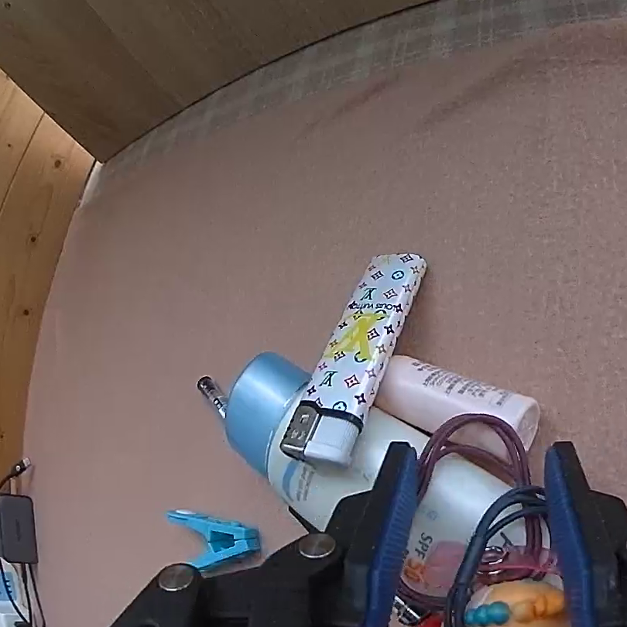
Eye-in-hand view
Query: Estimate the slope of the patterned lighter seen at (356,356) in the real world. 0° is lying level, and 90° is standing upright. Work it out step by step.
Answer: Ends: upper (407,249); lower (309,465)
Axis, lower to upper (right, down, forward): x=0.43, y=-0.76, z=0.49
Up: x=-0.64, y=-0.28, z=-0.72
Result: 24 degrees.
